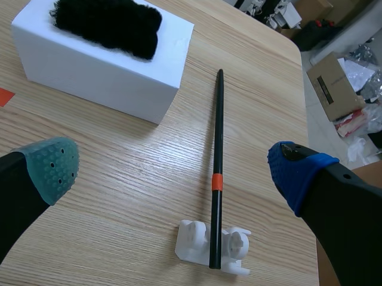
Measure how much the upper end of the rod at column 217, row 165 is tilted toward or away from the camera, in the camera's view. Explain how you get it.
Ends: upper column 220, row 69; lower column 214, row 268
Axis, lower to upper (right, down, forward): [0.10, -0.80, 0.59]
Result: Away by 37°
